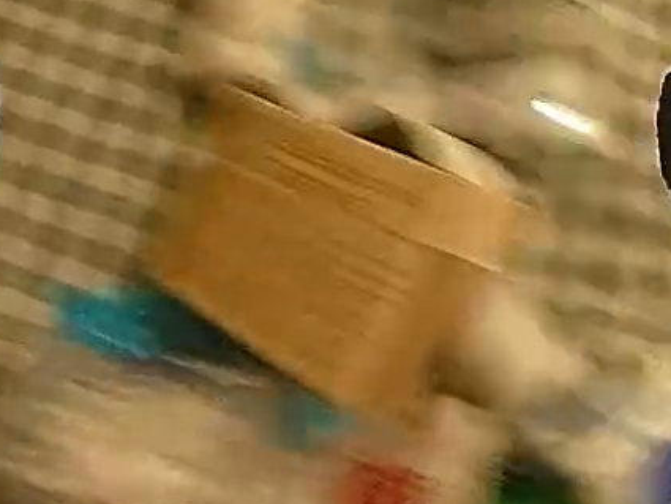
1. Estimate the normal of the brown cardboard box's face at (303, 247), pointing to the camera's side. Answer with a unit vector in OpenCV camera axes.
x=-0.65, y=-0.20, z=-0.74
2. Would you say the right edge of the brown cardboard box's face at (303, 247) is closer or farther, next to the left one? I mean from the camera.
closer
